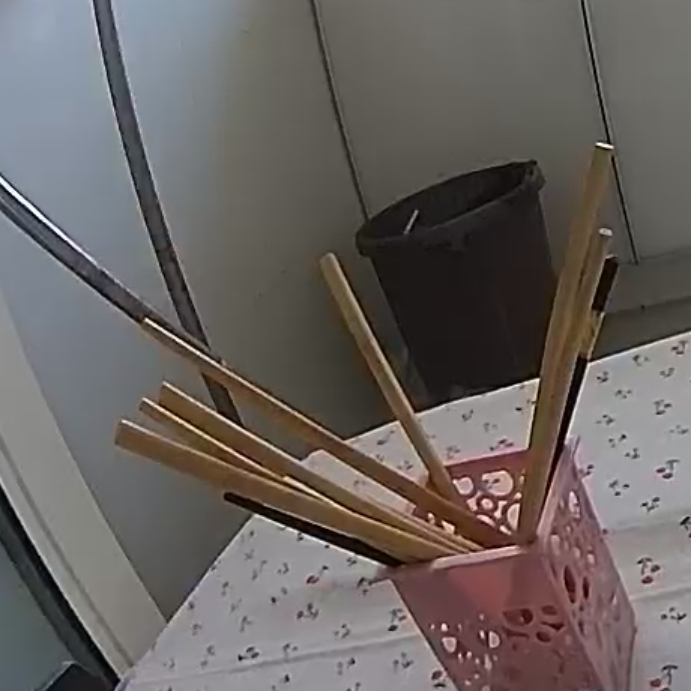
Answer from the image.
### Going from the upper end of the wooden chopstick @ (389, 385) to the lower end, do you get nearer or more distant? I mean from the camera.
nearer

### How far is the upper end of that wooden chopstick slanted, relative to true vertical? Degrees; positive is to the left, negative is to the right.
7

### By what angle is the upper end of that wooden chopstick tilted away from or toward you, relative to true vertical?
37 deg away from me

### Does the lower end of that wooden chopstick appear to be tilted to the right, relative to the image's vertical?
yes

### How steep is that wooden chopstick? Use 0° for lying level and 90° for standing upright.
52 deg

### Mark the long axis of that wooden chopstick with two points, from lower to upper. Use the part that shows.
(462, 512) and (323, 254)

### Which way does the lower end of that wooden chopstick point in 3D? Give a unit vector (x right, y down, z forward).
(0.47, 0.81, -0.34)

